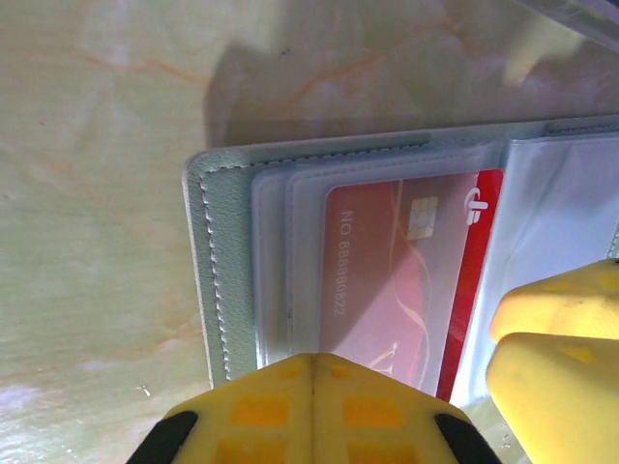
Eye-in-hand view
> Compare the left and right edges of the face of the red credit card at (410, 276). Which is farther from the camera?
Right
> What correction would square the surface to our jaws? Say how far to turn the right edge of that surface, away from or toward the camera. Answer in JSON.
{"turn": "toward", "degrees": 26}
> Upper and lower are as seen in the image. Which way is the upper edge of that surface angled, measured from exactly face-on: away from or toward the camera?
Toward
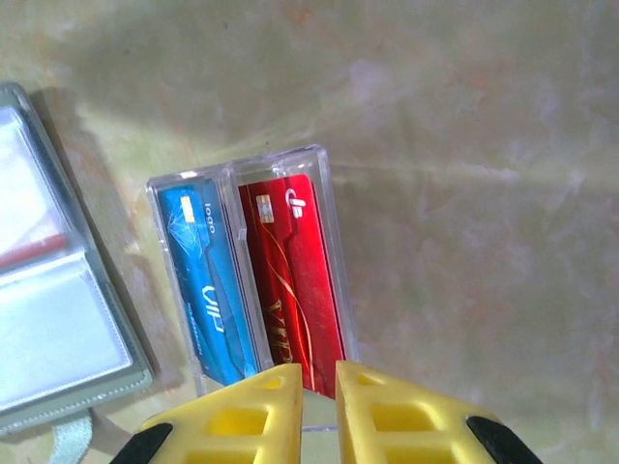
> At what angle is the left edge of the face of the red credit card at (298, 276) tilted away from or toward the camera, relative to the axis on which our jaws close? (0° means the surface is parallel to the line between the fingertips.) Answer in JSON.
{"direction": "away", "degrees": 39}
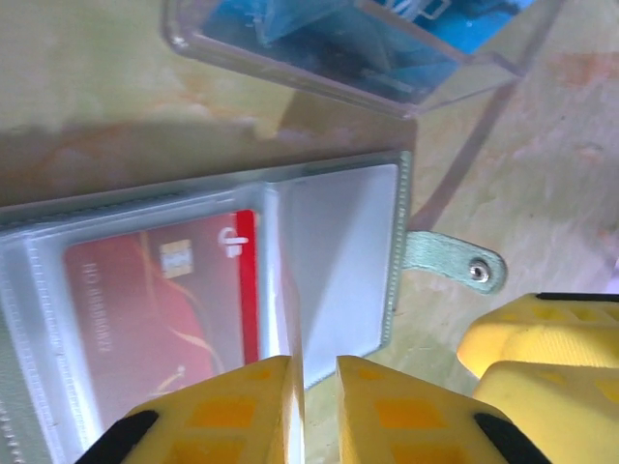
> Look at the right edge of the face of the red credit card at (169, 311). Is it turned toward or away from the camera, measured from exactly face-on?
Away
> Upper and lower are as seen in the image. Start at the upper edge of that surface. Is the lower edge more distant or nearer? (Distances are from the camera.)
More distant
